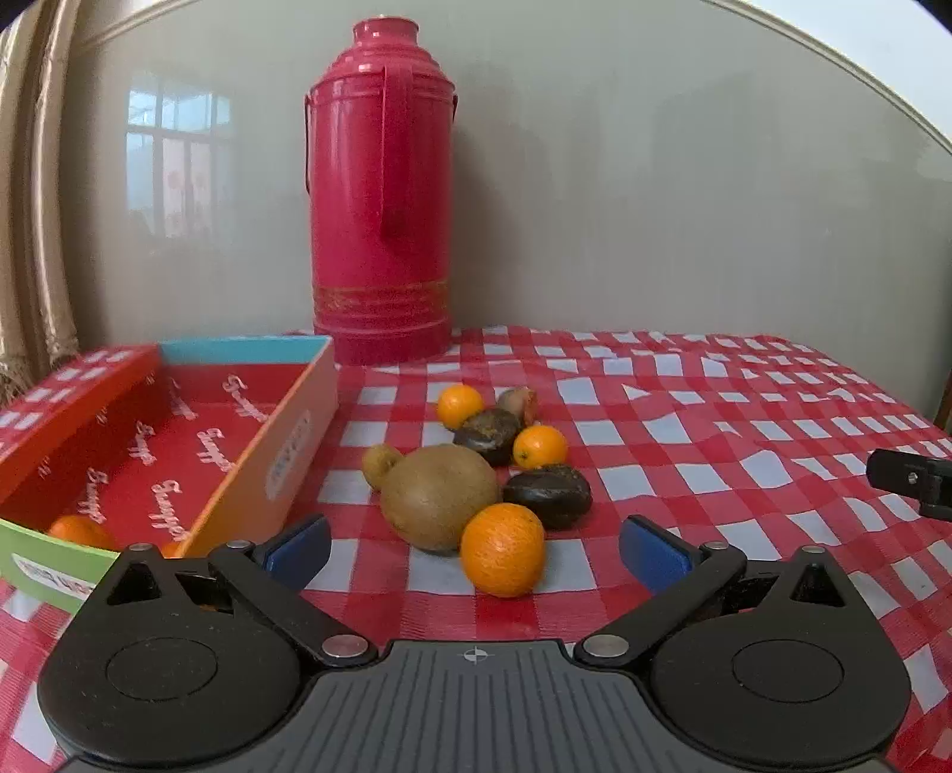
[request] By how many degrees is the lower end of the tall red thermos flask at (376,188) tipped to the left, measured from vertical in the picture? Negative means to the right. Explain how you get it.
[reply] Ends: lower (381,364); upper (382,17)
Result: 0
